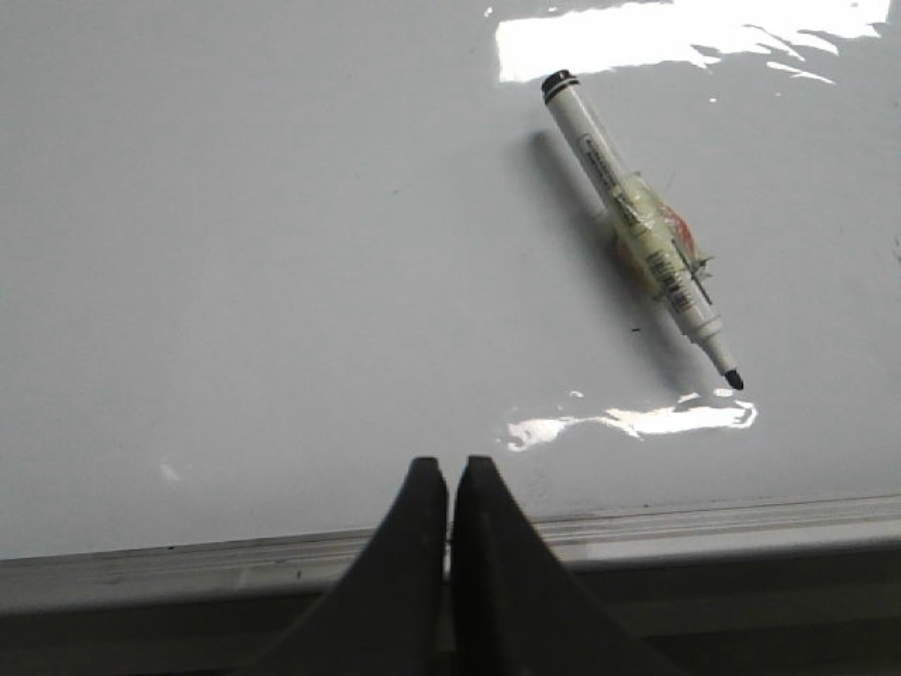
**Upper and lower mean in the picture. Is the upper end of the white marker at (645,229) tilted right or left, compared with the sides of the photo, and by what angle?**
32° left

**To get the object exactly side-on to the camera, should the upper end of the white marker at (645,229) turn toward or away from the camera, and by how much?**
Turn it 8° toward the camera

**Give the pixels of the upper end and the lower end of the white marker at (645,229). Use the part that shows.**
(551,75) and (744,387)

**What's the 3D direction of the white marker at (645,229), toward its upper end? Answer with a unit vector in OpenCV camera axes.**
(-0.47, -0.87, 0.14)

